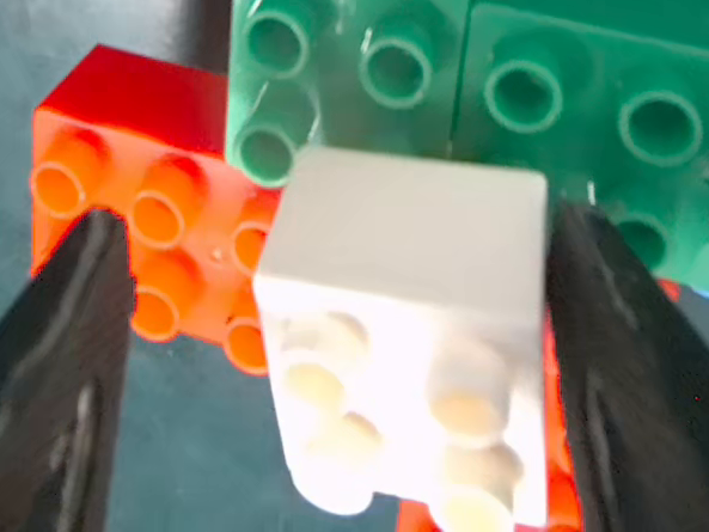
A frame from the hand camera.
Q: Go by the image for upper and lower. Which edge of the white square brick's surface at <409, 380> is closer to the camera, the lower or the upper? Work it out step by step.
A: Normal (right, down, forward): x=-0.20, y=0.68, z=-0.71
Result: The upper edge.
